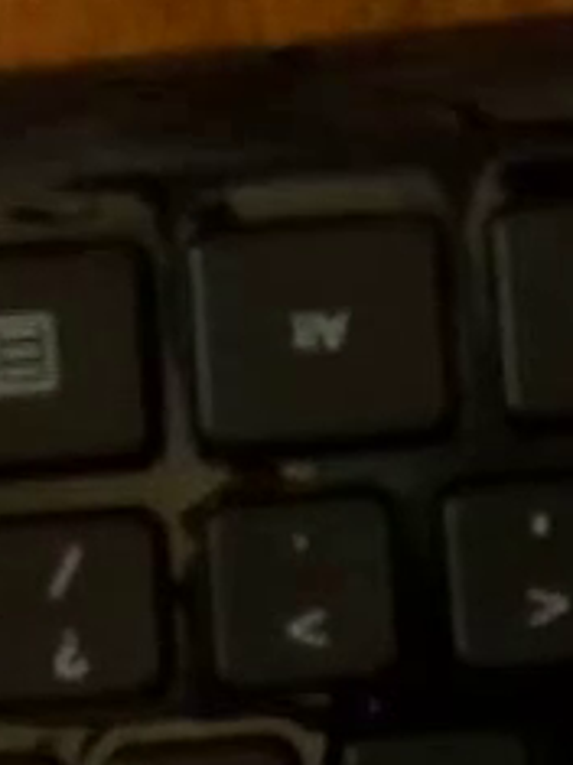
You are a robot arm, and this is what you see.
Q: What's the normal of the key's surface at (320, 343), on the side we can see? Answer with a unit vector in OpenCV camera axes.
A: x=-0.12, y=-0.14, z=-0.98
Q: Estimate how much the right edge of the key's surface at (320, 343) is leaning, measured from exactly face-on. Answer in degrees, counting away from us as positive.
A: -6
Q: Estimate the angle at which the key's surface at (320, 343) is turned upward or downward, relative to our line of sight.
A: 9° upward
